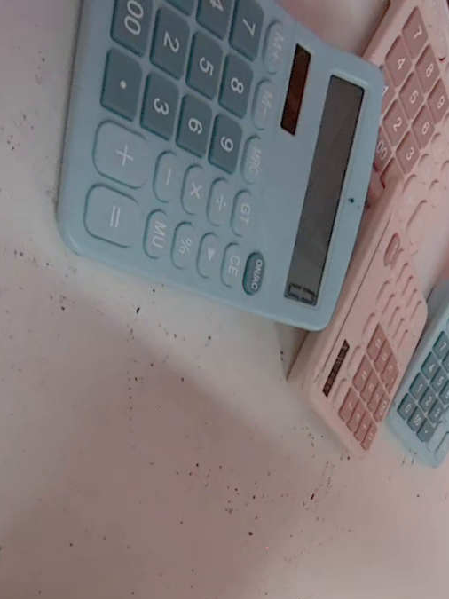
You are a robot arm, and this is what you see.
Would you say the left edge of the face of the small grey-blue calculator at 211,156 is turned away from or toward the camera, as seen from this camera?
toward the camera
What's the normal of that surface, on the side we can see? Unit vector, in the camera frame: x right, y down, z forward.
(0.59, 0.04, -0.81)
